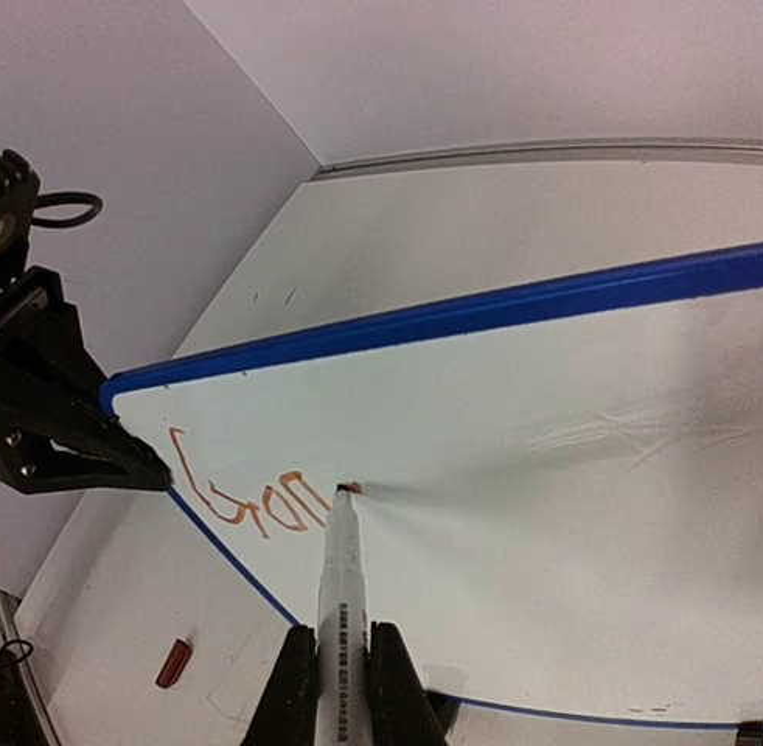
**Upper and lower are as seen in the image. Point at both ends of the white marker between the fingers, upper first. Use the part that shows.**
<343, 485> and <343, 745>

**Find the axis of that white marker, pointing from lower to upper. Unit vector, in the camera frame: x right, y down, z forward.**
(-0.07, -0.25, 0.97)

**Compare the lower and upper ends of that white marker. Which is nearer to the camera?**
The lower end.

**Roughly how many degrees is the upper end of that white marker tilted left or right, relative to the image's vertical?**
0°.

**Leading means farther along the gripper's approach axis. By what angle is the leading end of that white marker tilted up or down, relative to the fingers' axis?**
12° down.

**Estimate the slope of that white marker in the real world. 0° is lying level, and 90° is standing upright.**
28°.

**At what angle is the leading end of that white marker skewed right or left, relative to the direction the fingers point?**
0°.

